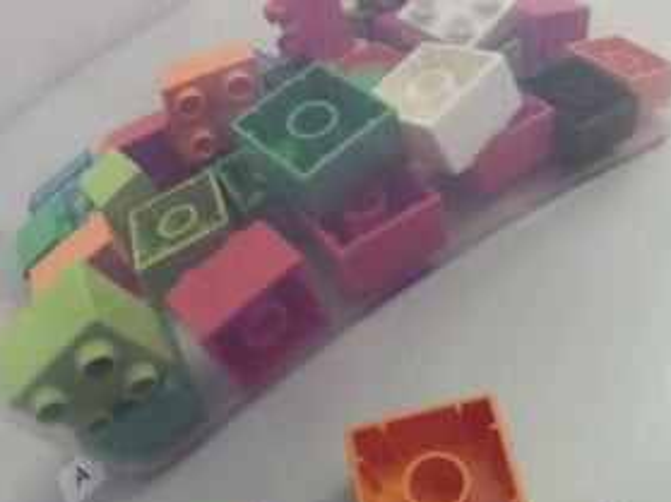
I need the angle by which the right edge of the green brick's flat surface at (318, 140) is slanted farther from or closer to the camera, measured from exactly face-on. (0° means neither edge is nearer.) 33° farther.
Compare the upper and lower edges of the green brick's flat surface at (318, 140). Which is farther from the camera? Lower.
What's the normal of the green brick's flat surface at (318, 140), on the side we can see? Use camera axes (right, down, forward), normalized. x=0.51, y=0.58, z=-0.63
